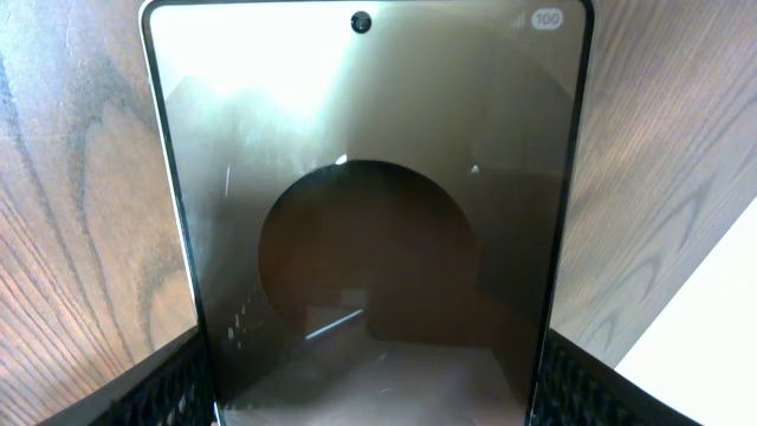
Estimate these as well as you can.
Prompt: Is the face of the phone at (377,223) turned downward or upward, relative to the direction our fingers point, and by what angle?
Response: 8 degrees up

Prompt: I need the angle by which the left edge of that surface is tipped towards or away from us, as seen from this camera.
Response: 3 degrees away

